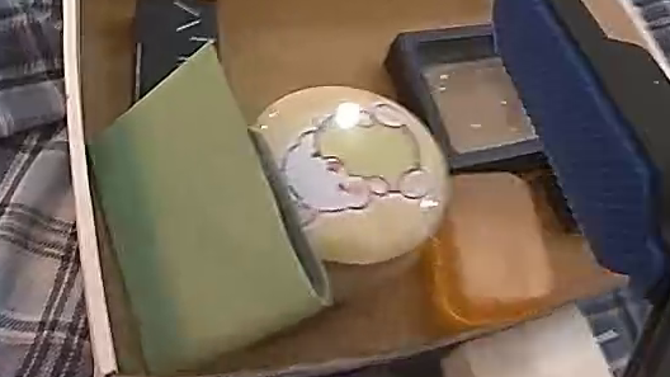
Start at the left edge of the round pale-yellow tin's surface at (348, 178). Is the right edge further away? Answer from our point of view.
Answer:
yes
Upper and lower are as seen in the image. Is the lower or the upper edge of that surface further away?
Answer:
upper
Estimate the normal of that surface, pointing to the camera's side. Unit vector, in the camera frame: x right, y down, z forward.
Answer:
[0.29, -0.43, -0.85]
